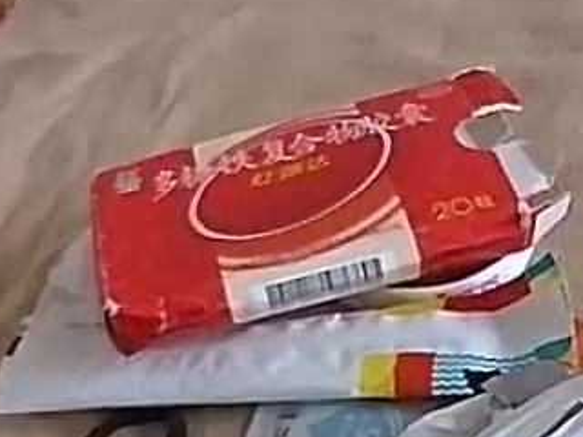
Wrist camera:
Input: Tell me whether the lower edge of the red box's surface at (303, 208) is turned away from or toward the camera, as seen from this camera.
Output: Toward
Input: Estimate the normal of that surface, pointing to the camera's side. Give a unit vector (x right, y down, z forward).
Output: x=-0.18, y=-0.75, z=-0.64
